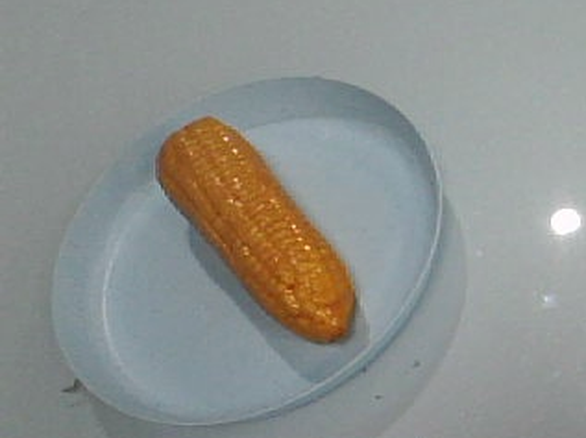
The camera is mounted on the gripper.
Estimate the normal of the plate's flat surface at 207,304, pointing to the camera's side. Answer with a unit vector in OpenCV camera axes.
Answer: (-0.39, -0.52, -0.76)
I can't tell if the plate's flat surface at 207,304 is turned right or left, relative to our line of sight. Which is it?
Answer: left
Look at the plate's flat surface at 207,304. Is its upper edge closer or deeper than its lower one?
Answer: deeper
